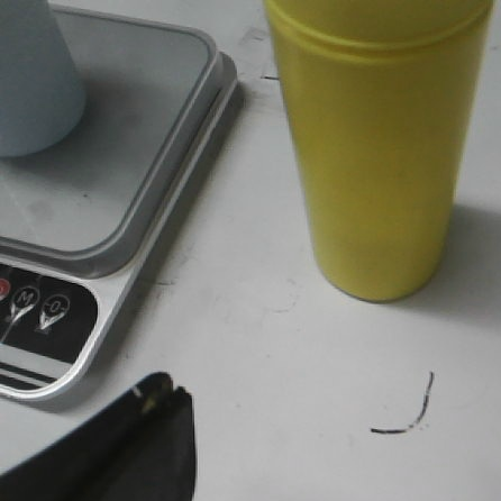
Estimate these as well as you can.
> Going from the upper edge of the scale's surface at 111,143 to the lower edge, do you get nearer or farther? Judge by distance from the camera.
nearer
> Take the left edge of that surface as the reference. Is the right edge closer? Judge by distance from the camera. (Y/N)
Y
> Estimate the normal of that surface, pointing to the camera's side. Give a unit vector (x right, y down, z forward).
x=-0.16, y=-0.49, z=-0.85
